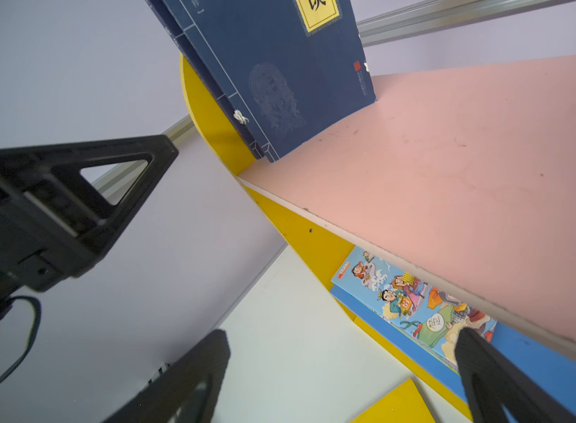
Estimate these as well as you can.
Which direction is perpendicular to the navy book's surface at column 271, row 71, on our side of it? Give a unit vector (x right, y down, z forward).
(0.03, 0.59, -0.81)
